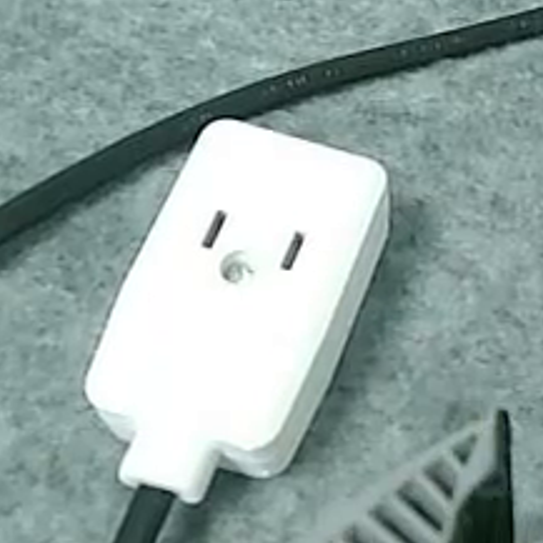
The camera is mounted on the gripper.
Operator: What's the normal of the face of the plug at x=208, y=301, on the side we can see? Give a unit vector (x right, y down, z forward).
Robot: x=-0.07, y=-0.41, z=-0.91
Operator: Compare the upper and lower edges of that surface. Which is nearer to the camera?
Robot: The lower edge
